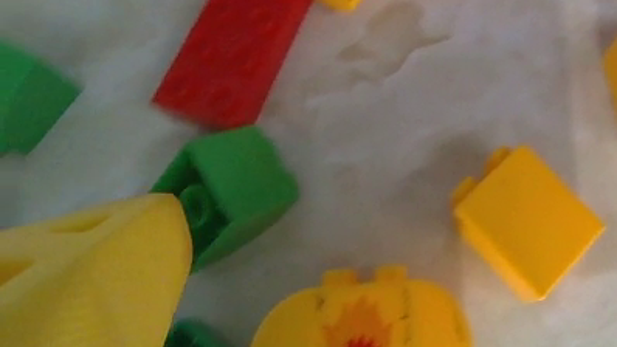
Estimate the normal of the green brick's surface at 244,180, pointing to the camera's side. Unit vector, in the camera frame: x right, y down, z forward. x=0.51, y=-0.53, z=-0.68
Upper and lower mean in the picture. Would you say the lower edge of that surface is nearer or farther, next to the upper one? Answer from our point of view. nearer
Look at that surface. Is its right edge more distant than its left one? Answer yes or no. yes
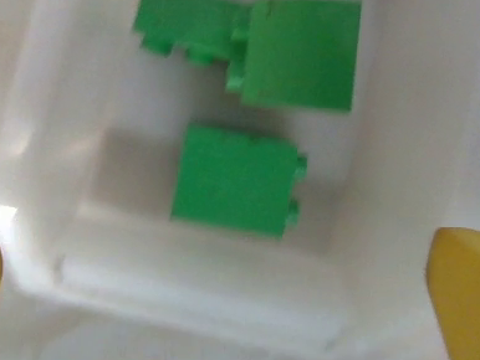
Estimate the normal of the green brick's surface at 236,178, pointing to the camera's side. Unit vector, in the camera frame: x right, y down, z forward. x=0.07, y=0.20, z=-0.98
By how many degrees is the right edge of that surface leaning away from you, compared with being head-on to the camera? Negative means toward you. 4
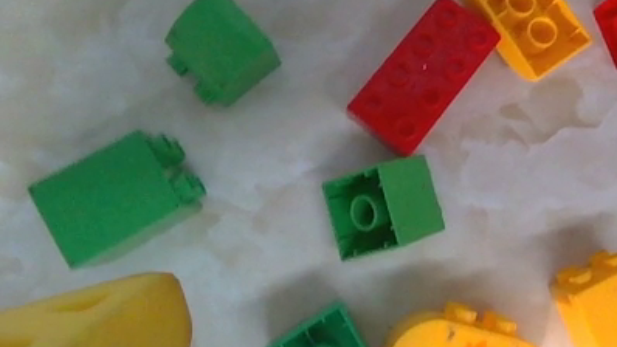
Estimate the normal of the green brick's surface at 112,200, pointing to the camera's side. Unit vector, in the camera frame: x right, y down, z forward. x=-0.06, y=-0.07, z=-1.00
